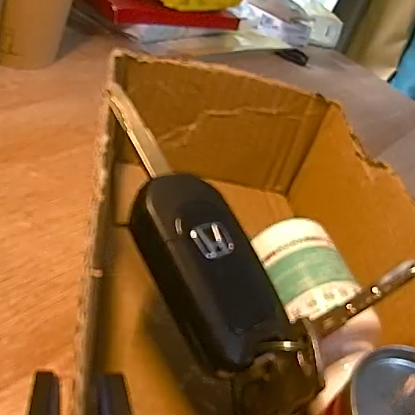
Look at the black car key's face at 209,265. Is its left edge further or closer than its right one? Closer
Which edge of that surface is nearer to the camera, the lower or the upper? Lower
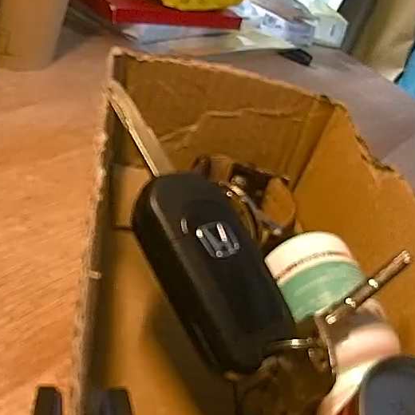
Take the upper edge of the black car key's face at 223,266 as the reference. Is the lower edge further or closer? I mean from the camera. Closer
